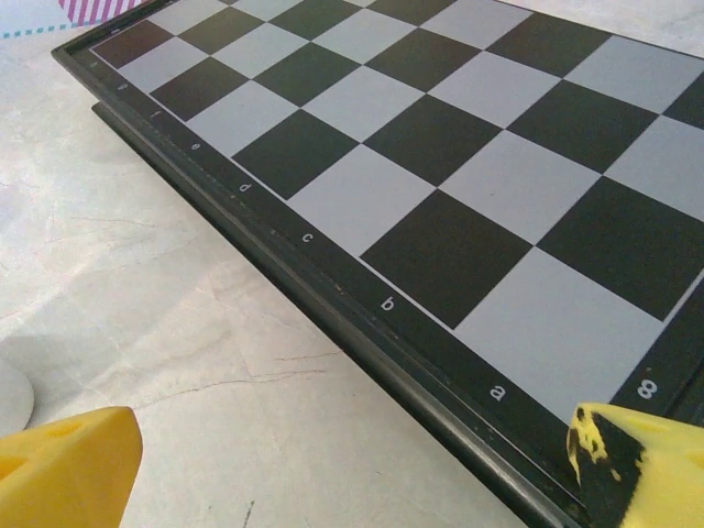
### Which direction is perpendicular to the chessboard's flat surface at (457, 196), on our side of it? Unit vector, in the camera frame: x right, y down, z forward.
(-0.14, -0.56, -0.82)

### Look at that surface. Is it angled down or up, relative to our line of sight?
up

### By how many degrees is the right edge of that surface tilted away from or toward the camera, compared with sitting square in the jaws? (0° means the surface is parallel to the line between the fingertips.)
toward the camera by 8 degrees

